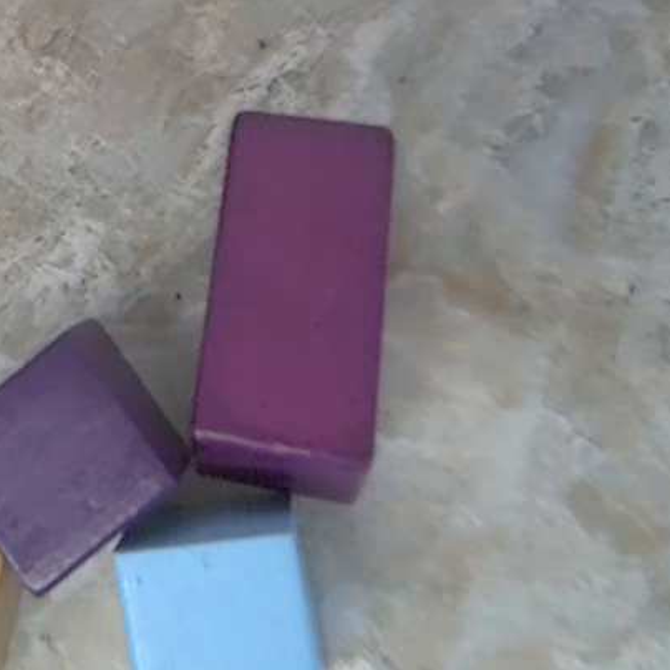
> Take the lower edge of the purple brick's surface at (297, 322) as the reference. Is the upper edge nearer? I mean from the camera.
no
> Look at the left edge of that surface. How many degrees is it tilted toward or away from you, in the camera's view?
7 deg toward
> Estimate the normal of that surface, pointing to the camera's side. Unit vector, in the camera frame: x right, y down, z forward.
x=0.15, y=-0.14, z=-0.98
